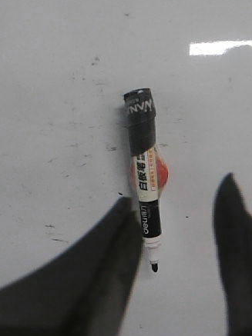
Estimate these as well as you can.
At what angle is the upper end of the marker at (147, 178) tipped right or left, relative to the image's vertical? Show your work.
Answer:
Ends: upper (139, 88); lower (155, 272)
Result: 5° left
